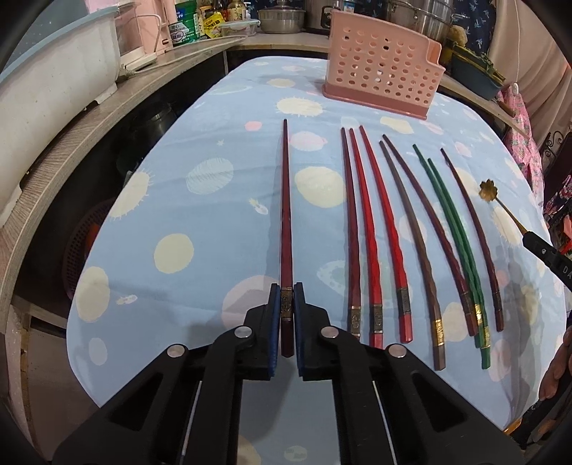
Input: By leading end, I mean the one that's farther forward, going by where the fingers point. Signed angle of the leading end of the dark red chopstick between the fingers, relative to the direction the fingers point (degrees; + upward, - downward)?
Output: 41
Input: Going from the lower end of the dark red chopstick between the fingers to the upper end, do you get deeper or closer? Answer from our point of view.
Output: deeper
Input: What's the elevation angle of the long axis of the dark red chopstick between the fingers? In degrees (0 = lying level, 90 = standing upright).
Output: 3°
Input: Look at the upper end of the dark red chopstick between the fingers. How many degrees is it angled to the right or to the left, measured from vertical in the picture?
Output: 1° to the left
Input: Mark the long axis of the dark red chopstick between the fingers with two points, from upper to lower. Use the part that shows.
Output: (284, 119) and (287, 357)
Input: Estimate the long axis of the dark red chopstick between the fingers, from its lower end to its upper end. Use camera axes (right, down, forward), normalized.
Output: (-0.01, -0.83, 0.55)
